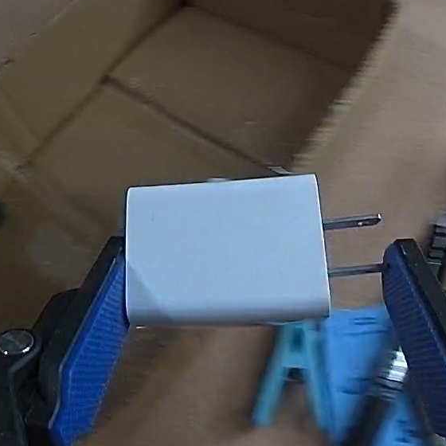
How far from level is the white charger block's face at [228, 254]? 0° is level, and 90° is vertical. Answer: 8°.
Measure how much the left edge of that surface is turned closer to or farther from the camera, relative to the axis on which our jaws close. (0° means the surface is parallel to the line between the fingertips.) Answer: Farther by 3°.
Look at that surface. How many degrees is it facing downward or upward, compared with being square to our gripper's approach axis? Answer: Up by 44°.
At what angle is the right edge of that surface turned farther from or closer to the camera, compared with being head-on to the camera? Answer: Closer by 6°.
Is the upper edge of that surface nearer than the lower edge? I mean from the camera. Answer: No.
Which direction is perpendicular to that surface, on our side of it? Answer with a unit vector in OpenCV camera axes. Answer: x=-0.11, y=-0.30, z=-0.95
